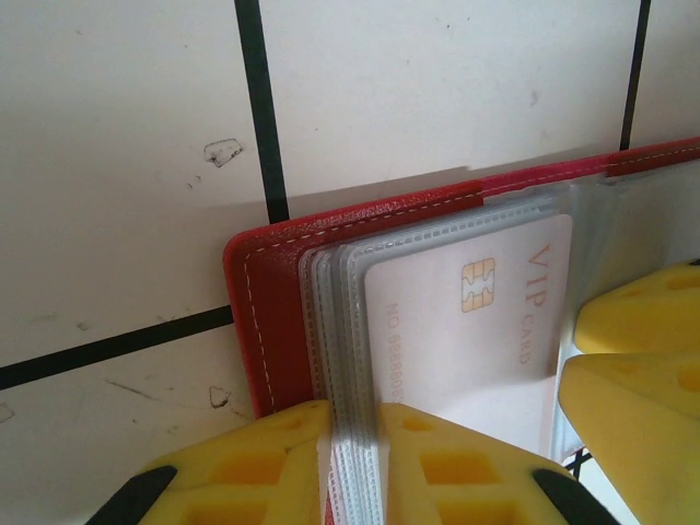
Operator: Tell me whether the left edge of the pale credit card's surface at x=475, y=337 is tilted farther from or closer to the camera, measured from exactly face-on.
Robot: closer
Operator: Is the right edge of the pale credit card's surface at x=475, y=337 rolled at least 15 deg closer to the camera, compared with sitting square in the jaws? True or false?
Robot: false
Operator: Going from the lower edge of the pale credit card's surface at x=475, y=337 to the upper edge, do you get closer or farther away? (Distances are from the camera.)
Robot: closer
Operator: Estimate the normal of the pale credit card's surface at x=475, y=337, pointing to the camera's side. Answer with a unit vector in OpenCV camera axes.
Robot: [0.43, 0.28, -0.86]
